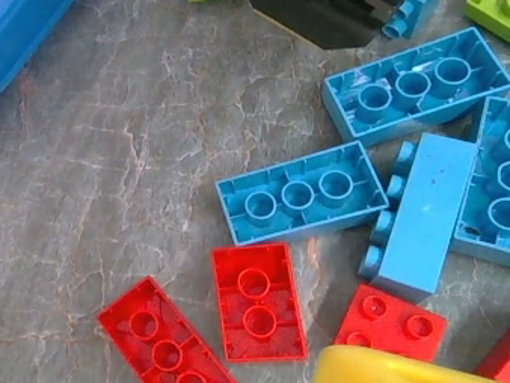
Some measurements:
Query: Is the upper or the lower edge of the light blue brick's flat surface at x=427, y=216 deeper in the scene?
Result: Upper.
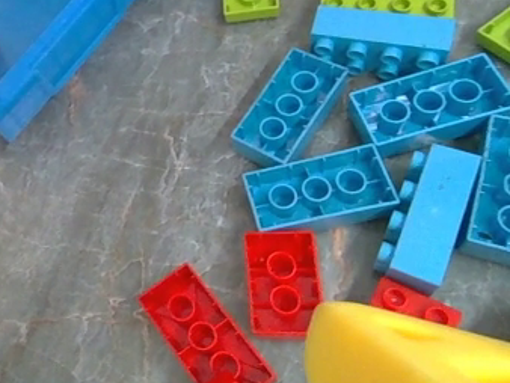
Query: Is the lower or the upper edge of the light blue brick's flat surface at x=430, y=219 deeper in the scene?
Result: Upper.
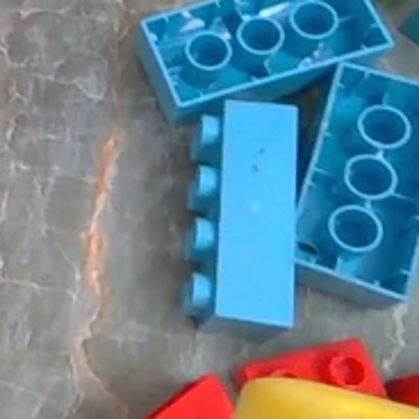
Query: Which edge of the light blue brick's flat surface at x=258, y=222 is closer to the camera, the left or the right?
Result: Left.
